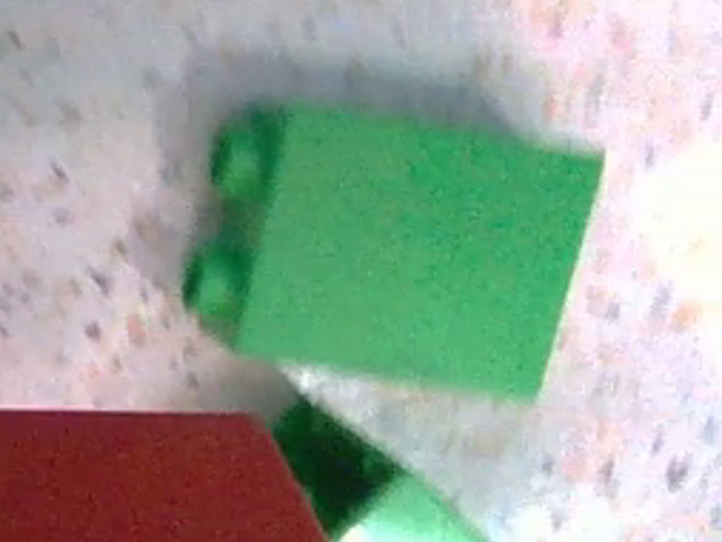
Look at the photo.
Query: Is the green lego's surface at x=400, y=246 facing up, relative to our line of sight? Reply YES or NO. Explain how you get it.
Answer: Normal (right, down, forward): x=0.37, y=0.17, z=-0.91
Result: NO
